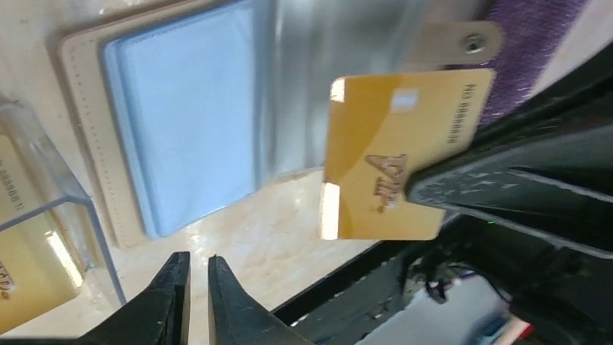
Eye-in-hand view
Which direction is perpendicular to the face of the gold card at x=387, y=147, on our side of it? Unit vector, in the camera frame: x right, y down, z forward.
x=0.14, y=0.58, z=-0.80
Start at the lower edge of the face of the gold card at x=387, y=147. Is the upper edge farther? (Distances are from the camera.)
No
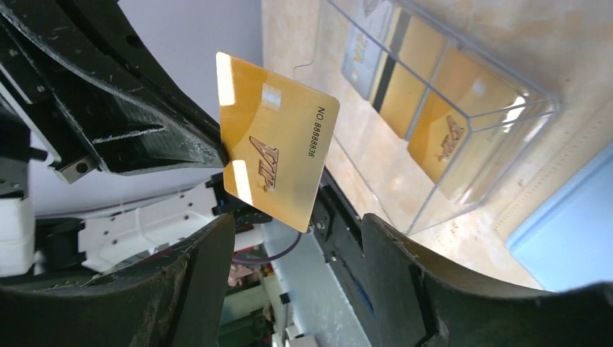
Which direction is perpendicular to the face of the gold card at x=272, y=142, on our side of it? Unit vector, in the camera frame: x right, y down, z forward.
x=-0.45, y=0.51, z=-0.73
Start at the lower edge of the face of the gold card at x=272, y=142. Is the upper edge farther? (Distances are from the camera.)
No
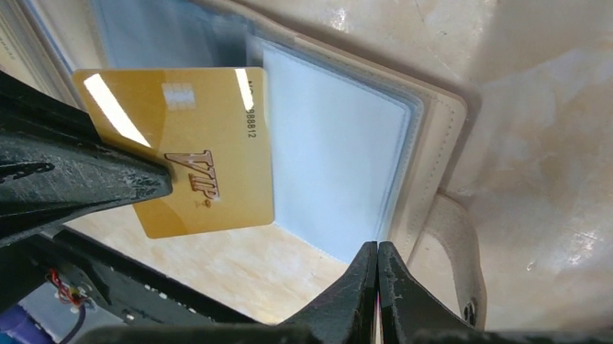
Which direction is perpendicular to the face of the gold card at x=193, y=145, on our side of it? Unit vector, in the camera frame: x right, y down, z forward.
x=0.21, y=0.64, z=-0.74
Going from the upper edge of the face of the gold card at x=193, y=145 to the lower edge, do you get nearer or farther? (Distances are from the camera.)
Farther
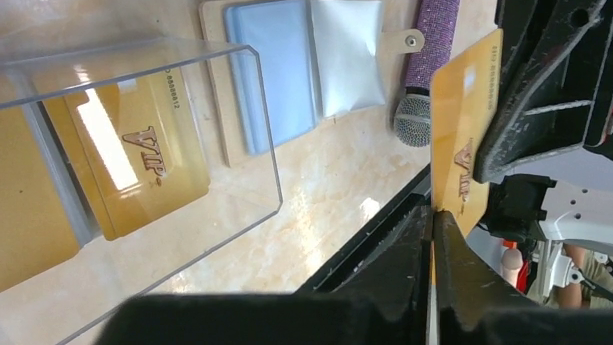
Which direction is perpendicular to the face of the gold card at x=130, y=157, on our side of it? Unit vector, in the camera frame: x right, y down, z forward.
x=0.74, y=0.21, z=-0.64
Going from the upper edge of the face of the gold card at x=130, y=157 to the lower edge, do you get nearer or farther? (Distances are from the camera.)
Farther
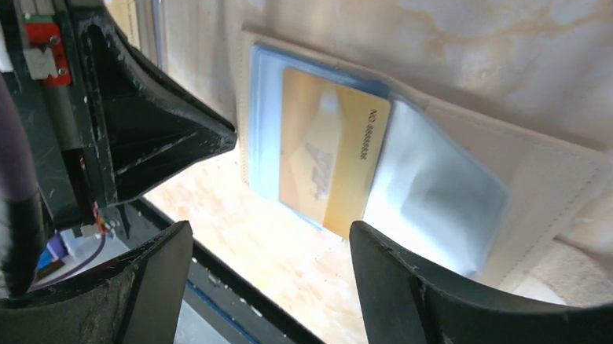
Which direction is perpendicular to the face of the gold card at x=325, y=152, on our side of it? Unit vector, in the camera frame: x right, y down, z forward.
x=-0.56, y=0.46, z=-0.69
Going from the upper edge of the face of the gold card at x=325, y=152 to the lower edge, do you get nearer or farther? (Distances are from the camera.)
Farther
